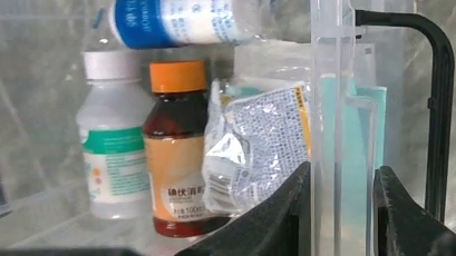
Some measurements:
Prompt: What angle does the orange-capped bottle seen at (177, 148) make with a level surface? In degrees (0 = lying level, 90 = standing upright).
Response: 10 degrees

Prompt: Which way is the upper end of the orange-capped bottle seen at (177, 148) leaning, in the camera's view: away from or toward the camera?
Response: toward the camera

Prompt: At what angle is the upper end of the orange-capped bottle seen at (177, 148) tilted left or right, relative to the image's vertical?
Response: right by 3 degrees

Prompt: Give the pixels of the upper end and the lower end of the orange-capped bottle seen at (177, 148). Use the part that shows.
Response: (181, 60) and (173, 238)

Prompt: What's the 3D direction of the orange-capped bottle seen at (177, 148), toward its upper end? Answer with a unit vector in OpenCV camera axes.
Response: (0.05, -0.99, -0.09)

